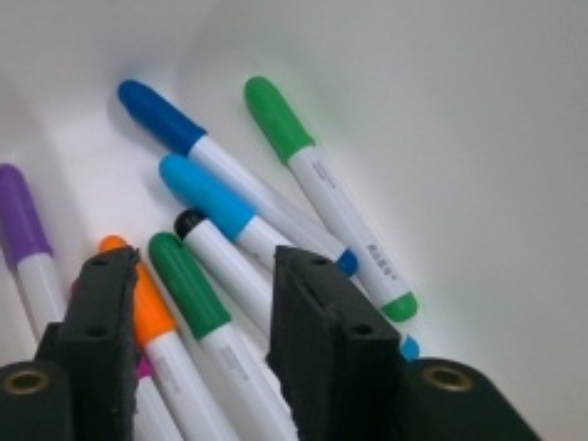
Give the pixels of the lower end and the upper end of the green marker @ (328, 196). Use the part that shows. (408, 317) and (250, 79)
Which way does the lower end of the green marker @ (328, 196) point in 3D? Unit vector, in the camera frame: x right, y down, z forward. [0.51, 0.83, -0.23]
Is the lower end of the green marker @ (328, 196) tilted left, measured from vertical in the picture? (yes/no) no
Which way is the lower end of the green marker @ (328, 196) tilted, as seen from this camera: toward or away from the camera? toward the camera
